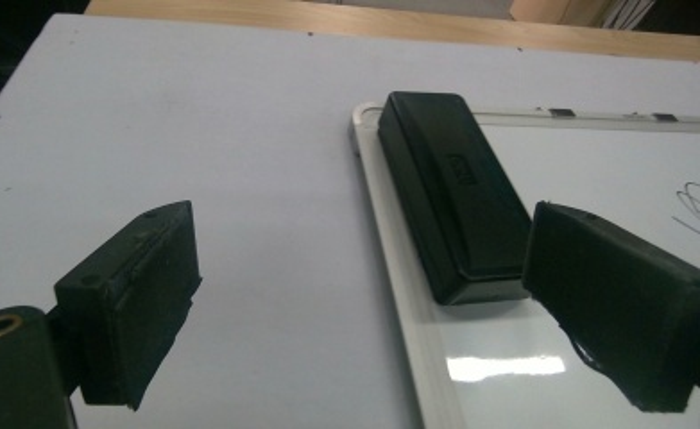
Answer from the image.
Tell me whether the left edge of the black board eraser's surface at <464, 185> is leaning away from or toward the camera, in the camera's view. Toward
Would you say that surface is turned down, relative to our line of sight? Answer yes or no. No
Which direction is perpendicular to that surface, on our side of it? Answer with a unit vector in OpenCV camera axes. [0.16, -0.59, -0.79]
